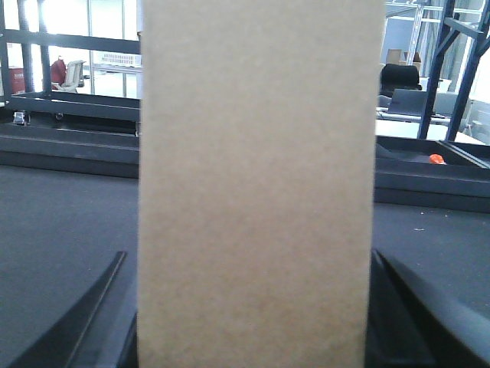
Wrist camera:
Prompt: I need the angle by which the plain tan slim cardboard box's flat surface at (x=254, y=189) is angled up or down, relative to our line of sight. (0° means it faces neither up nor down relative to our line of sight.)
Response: 6 deg down.

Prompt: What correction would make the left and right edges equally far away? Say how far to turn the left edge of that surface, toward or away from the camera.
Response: Turn it 1 deg away from the camera.

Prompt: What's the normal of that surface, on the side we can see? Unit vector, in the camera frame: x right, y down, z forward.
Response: (0.00, 0.08, -1.00)

